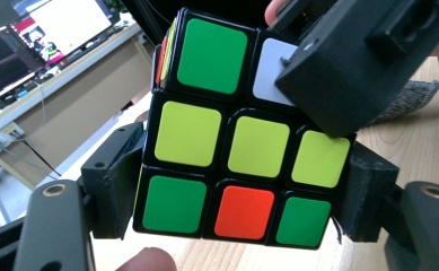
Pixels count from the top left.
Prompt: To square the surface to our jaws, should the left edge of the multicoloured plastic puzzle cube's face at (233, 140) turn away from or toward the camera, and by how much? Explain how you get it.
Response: Normal (right, down, forward): x=0.10, y=0.24, z=-0.97
Line between the fingertips: x=1.00, y=0.00, z=0.08
Result: turn it away from the camera by 1 degree

